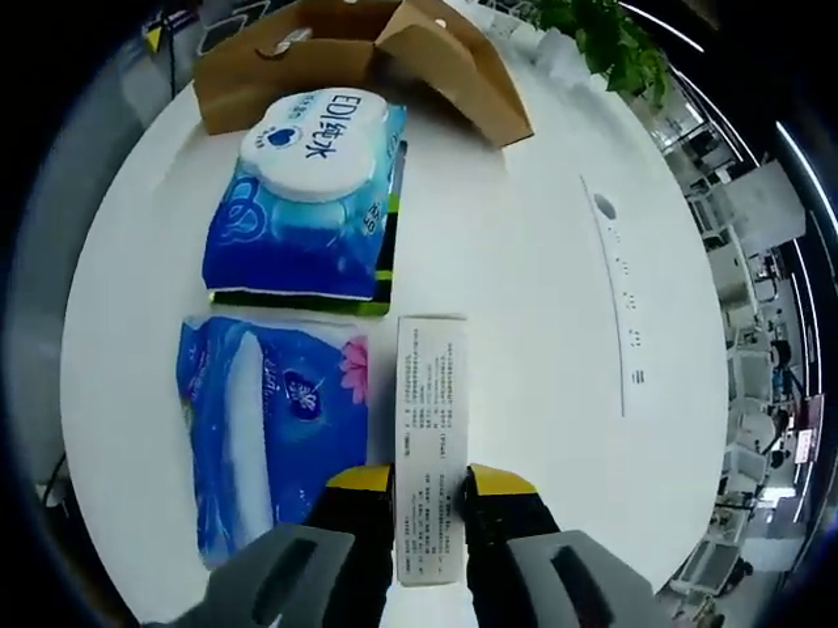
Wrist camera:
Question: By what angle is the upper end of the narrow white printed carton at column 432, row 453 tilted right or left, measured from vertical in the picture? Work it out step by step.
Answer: Ends: upper column 434, row 315; lower column 429, row 587
Result: Right by 1°

